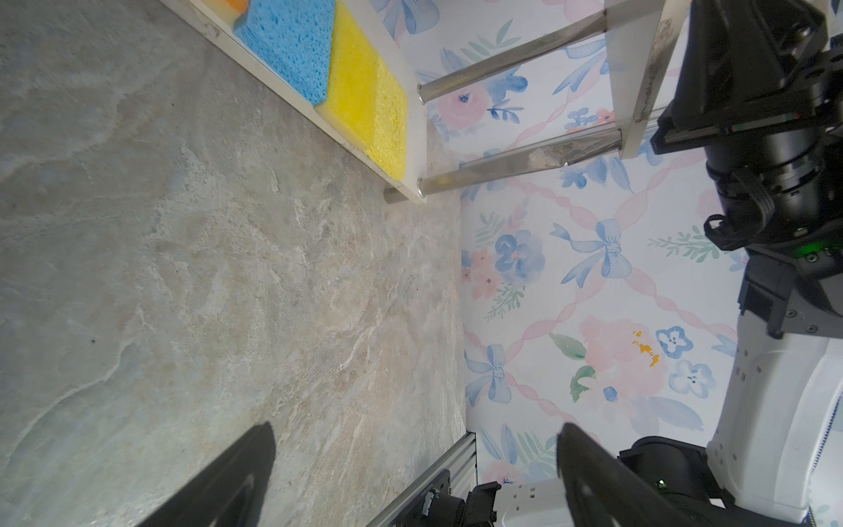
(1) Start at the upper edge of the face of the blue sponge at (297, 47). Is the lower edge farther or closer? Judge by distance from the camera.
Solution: closer
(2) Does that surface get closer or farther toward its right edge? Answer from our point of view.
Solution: farther
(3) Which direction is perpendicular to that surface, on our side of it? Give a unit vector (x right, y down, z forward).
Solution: (0.89, -0.09, -0.45)
